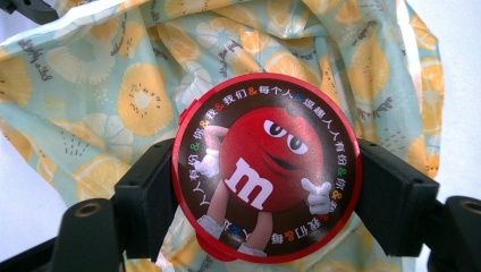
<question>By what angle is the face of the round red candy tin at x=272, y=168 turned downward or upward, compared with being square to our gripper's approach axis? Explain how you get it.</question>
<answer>Normal (right, down, forward): x=0.02, y=-0.08, z=-1.00
Fingers: x=-0.01, y=-0.29, z=0.96
Result: Upward by 22 degrees</answer>
